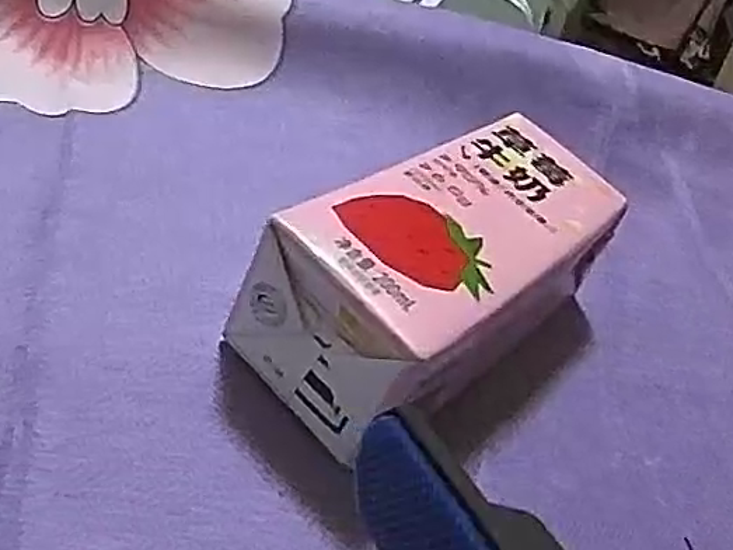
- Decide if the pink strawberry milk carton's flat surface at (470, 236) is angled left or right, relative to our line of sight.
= Right.
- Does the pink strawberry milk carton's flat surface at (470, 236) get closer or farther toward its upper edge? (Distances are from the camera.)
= Farther.
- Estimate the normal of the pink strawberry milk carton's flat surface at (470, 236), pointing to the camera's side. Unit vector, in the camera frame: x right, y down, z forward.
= [0.39, -0.69, -0.60]
